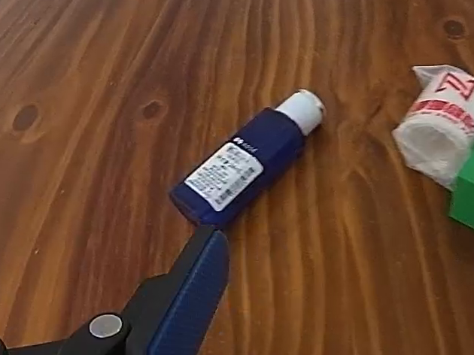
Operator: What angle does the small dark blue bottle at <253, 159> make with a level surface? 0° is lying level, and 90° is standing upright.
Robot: 2°.
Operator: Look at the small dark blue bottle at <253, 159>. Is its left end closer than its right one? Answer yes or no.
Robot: Yes.
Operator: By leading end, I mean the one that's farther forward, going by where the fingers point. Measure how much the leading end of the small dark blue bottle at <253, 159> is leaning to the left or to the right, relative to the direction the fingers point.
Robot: To the right by 38°.
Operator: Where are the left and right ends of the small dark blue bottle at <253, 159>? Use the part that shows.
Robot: <189, 220> and <318, 98>
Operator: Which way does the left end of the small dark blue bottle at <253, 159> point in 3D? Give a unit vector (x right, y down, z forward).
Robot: [-0.68, 0.65, -0.34]
